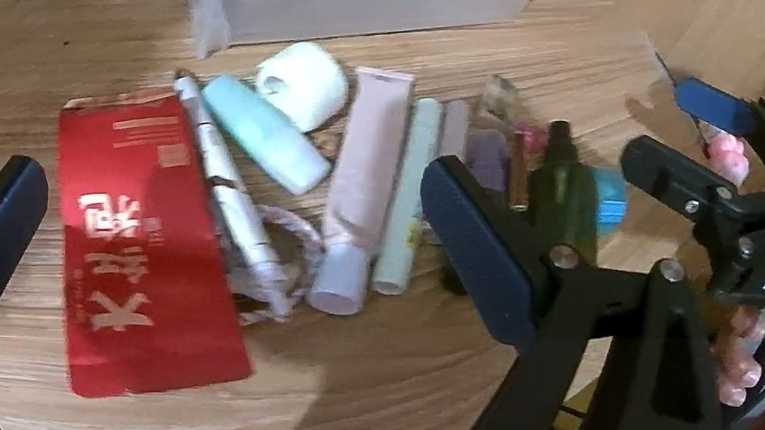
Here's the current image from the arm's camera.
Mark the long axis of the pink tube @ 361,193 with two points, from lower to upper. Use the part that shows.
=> 324,313 and 389,71
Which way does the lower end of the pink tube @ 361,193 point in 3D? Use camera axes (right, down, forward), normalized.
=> x=-0.16, y=0.79, z=-0.59
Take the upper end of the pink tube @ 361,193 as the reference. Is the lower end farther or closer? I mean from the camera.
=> closer
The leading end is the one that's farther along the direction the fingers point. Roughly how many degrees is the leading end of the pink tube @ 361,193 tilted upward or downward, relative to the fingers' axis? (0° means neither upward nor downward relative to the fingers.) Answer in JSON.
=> {"direction": "up", "degrees": 18}
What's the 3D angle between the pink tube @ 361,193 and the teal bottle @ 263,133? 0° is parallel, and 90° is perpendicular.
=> 63°
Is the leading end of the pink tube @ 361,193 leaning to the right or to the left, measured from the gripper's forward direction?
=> right
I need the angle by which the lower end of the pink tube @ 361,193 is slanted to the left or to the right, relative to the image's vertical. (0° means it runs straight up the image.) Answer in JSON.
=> {"direction": "left", "degrees": 15}
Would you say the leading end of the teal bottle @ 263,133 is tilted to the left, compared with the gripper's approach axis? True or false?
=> true
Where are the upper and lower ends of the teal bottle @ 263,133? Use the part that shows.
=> 211,78 and 316,187
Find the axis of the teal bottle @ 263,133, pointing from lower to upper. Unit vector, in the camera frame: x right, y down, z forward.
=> x=-0.72, y=-0.70, z=0.02
